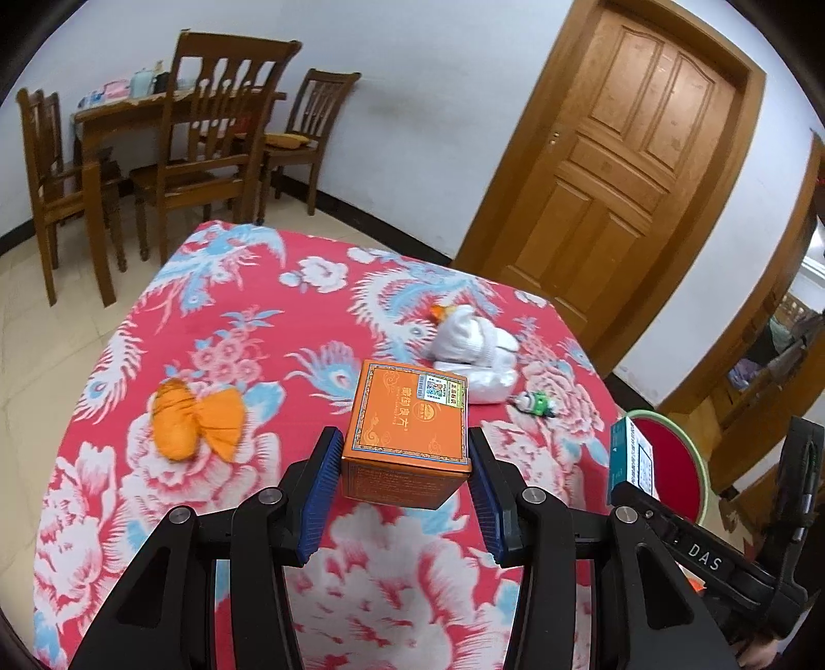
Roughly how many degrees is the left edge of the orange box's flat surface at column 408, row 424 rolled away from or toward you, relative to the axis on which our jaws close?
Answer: 6 degrees toward
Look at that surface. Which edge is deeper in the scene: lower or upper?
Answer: upper
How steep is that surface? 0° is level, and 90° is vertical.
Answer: 14 degrees
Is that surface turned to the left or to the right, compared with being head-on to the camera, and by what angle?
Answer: 8 degrees right
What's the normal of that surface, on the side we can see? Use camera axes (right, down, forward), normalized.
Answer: [0.14, -0.67, -0.73]
